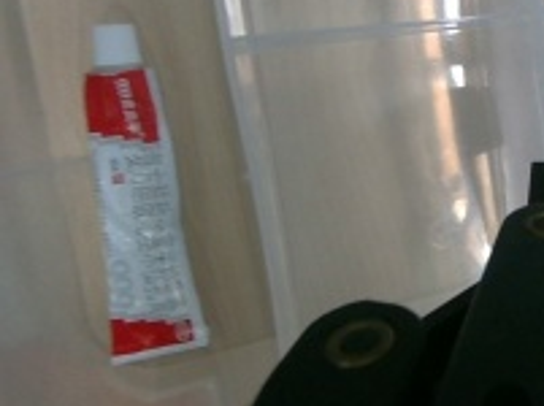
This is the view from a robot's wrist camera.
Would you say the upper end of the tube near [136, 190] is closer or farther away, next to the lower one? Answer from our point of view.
closer
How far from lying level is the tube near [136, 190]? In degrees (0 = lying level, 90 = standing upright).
6 degrees
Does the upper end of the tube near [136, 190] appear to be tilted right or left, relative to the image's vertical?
left
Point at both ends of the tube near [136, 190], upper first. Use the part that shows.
[111, 25] and [161, 359]
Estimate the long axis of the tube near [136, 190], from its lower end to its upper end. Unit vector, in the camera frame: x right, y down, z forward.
(-0.14, -0.96, -0.26)
